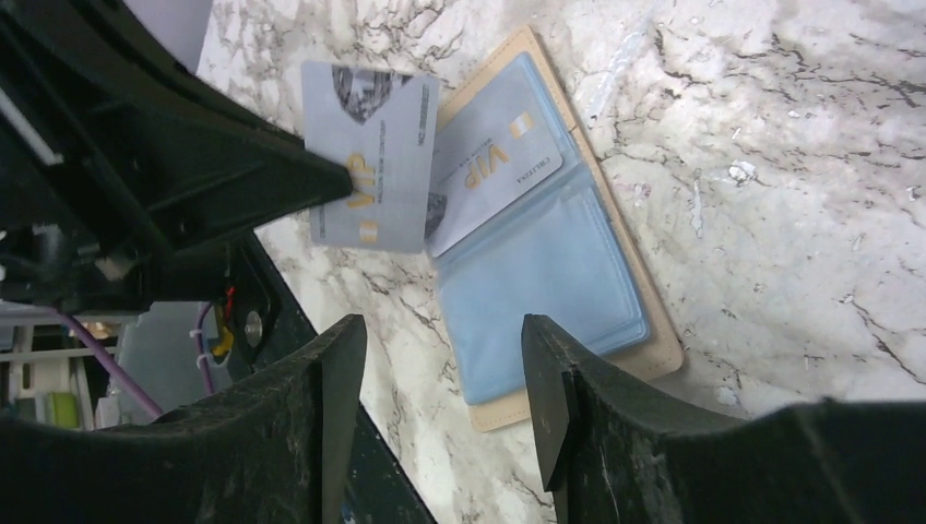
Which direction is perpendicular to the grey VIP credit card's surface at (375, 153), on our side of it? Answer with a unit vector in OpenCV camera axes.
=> x=0.04, y=0.58, z=-0.82
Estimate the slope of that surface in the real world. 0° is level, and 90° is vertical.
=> 58°
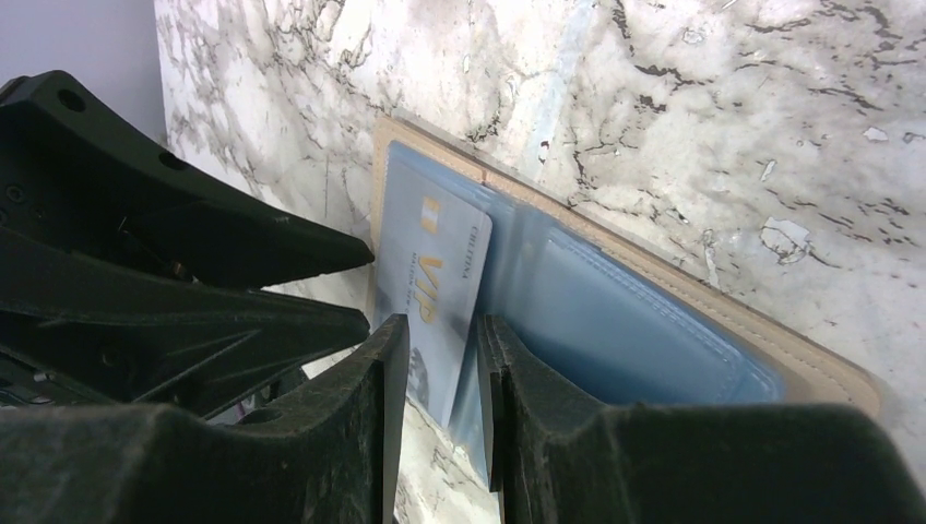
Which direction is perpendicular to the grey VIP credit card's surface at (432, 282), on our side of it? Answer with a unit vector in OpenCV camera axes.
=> x=-0.75, y=0.15, z=-0.64
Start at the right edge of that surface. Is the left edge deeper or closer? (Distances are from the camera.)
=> Deeper
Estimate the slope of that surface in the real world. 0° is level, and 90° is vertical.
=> 2°
